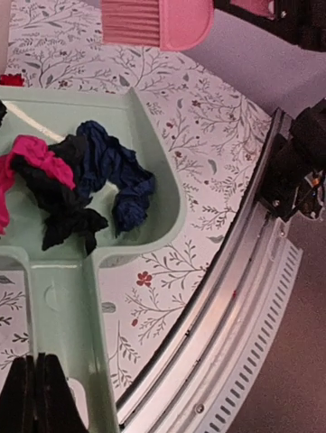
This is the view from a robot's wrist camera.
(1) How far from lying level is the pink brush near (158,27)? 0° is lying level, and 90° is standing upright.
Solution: 23°.
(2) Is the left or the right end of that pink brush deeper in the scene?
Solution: The left end.
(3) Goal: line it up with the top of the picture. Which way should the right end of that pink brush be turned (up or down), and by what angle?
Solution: Turn it 2° up.
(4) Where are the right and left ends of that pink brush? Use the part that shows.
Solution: (214,30) and (102,27)
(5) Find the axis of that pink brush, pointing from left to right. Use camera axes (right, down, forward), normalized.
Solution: [0.97, 0.20, -0.11]
